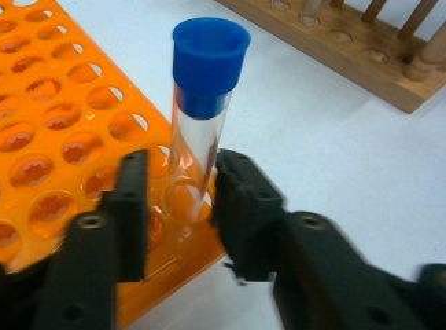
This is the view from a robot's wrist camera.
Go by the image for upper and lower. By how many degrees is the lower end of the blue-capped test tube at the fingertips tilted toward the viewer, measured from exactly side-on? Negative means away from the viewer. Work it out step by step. Ends: lower <183, 220>; upper <214, 17>
Axis, upper to lower (right, down, forward): (-0.17, 0.60, 0.78)
Result: -51
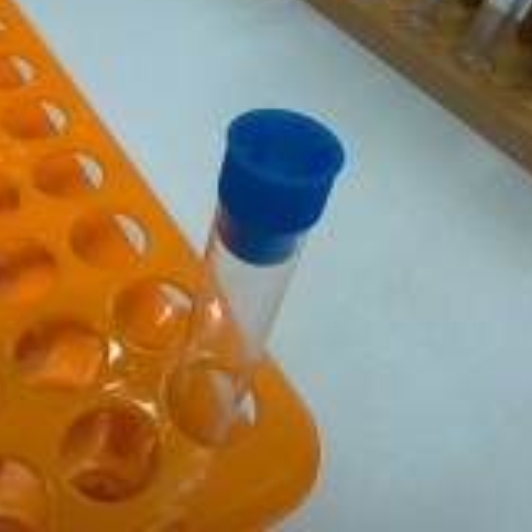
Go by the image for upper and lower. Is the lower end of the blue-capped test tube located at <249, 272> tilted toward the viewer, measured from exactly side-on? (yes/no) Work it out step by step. Ends: lower <190, 436>; upper <304, 116>
Axis, upper to lower (right, down, forward): (-0.25, 0.65, 0.72)
Result: no
